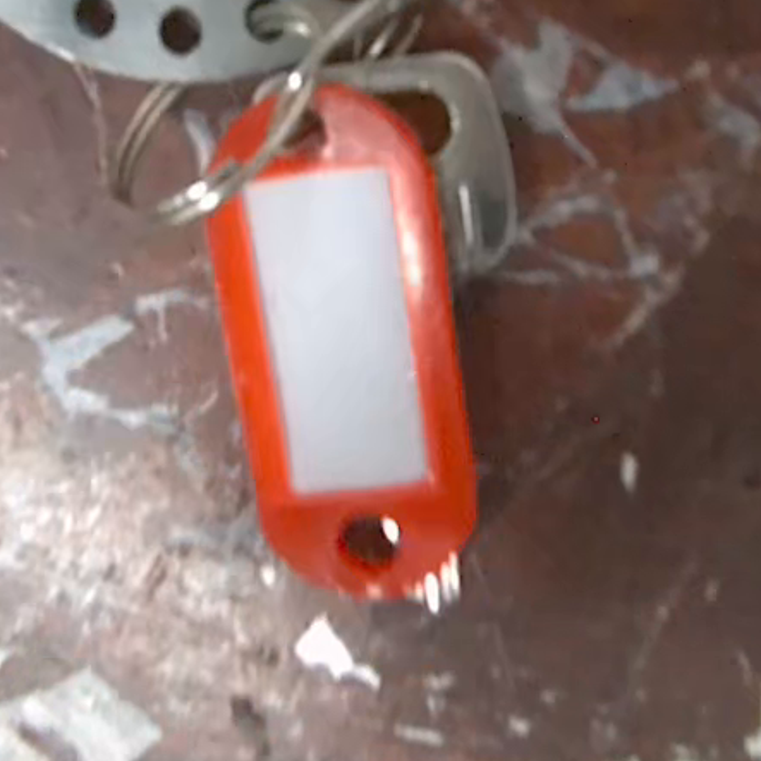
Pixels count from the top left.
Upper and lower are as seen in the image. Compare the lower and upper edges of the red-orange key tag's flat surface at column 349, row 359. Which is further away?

lower

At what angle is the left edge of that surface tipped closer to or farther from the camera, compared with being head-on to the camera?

5 deg farther

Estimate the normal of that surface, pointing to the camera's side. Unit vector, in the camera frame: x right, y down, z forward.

[-0.06, 0.34, -0.94]

